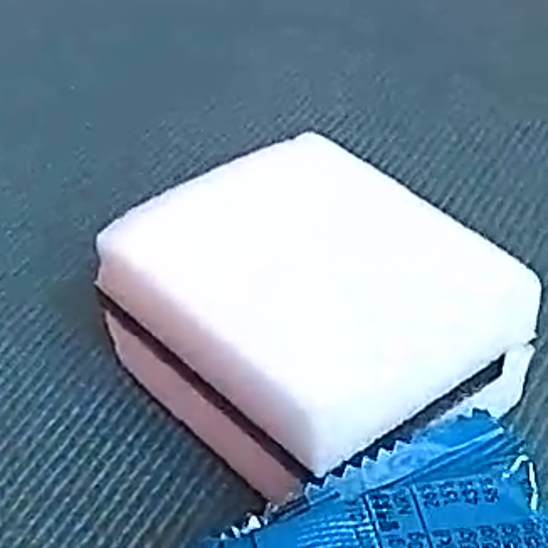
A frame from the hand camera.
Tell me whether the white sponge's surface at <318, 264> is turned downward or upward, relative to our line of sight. Up
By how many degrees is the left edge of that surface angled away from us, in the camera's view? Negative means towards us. 0
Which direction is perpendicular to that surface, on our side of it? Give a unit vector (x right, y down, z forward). x=-0.03, y=-0.71, z=-0.71
